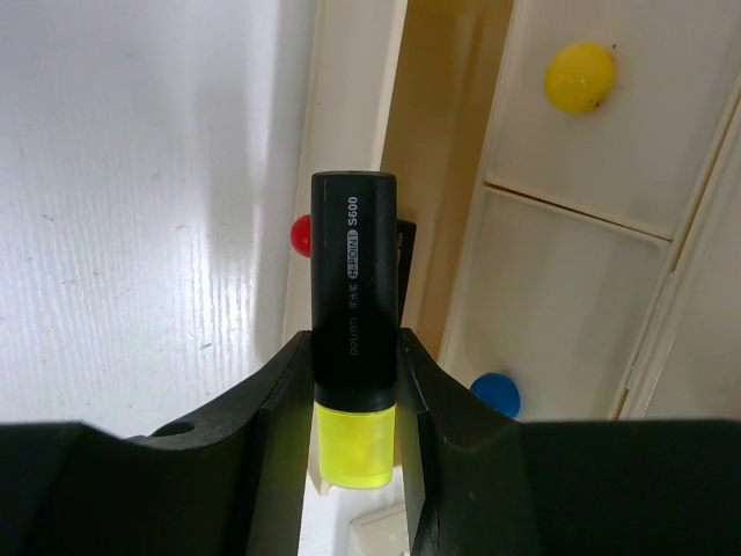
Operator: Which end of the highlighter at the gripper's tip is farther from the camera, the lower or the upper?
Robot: lower
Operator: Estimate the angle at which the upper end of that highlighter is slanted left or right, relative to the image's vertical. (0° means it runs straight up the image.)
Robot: right by 2 deg
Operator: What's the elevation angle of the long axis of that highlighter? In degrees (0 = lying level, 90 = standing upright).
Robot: 12 deg
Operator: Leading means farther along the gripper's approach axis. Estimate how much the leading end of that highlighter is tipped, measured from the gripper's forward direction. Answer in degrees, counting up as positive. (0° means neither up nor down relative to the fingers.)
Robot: 50
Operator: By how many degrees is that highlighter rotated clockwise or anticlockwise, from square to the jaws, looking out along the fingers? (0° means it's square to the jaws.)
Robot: clockwise by 4 deg
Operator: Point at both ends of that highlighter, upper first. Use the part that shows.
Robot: x=361, y=171 and x=350, y=488
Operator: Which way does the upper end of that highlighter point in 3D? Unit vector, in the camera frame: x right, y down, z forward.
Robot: x=0.04, y=-0.99, z=-0.17
